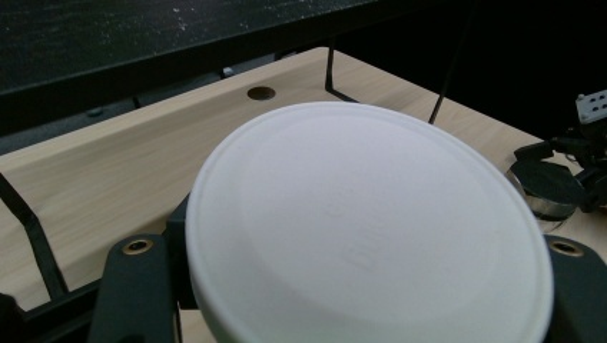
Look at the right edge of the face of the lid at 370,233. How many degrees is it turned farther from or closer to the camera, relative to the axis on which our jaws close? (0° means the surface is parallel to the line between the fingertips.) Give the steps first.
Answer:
Normal (right, down, forward): x=0.04, y=-0.67, z=-0.74
Line between the fingertips: x=1.00, y=0.00, z=0.00
Result: Farther by 2 degrees
